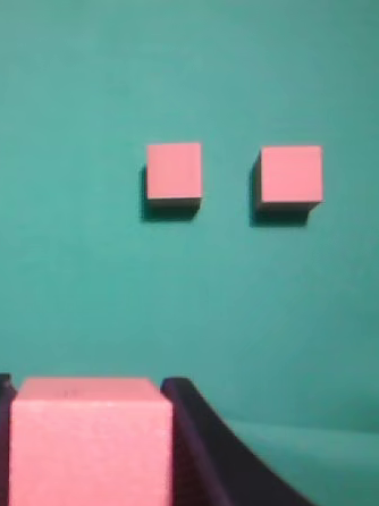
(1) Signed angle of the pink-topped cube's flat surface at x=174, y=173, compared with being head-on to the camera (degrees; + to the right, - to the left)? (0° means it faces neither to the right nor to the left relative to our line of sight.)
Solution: -4
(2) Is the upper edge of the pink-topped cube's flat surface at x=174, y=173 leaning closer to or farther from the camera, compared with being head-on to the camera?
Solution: farther
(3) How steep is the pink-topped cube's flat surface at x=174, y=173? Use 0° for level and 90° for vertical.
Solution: 2°
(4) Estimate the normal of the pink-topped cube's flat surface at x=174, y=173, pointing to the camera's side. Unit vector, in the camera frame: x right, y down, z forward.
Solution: x=-0.05, y=-0.08, z=-1.00
